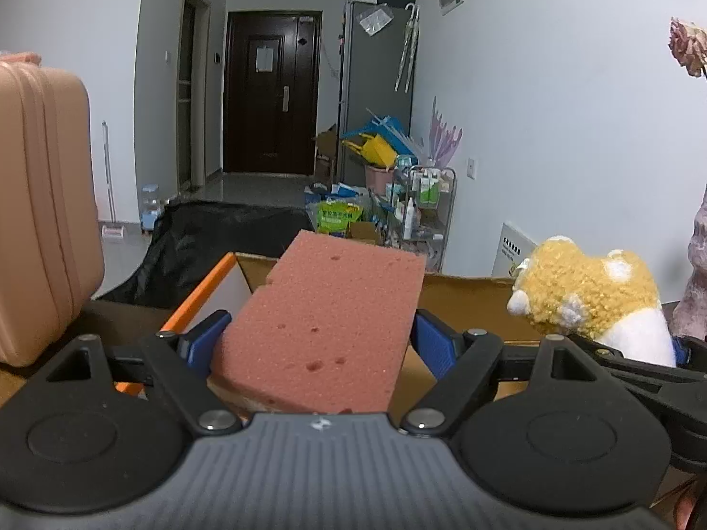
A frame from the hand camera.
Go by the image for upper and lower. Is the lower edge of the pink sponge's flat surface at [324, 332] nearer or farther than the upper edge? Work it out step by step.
Normal (right, down, forward): [0.05, -0.78, -0.62]
Result: nearer
